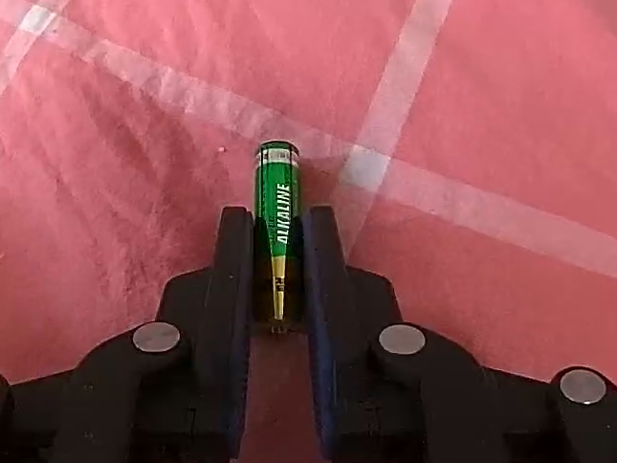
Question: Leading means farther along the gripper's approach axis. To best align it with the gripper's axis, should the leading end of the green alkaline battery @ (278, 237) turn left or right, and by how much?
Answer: 0°

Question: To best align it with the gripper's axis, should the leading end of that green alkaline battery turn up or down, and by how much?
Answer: turn it down by 33°

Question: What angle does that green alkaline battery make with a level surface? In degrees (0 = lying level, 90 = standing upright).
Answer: 5°

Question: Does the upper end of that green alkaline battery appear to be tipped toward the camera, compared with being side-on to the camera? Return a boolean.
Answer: false

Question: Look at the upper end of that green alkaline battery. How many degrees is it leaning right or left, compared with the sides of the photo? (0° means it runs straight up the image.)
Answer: 0°

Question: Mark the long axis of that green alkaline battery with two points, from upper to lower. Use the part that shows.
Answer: (278, 141) and (279, 333)

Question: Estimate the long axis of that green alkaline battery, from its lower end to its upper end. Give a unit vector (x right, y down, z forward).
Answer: x=-0.04, y=-0.89, z=0.45

